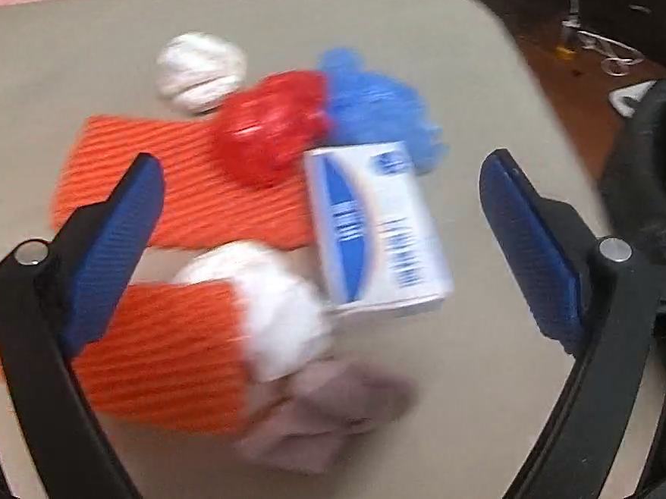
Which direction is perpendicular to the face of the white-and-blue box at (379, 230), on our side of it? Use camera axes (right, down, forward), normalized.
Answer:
[0.07, -0.53, -0.85]
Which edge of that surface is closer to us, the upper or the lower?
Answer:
Lower
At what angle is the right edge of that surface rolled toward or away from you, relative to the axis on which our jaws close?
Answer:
Away by 2°
